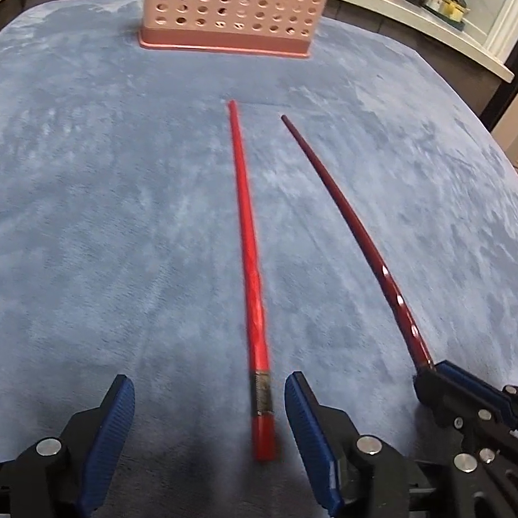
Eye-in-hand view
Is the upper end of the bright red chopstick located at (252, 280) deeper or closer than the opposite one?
Deeper
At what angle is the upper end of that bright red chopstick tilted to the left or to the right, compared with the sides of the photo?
Left by 5°
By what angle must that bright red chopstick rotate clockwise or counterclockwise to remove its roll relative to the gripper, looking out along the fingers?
Turn it CW by 2°
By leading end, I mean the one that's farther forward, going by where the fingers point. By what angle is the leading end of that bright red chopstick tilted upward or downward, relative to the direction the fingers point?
Up by 49°
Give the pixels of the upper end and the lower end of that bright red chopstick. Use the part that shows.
(231, 100) and (264, 461)
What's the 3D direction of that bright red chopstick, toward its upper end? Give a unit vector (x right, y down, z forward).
(-0.09, -0.85, 0.51)
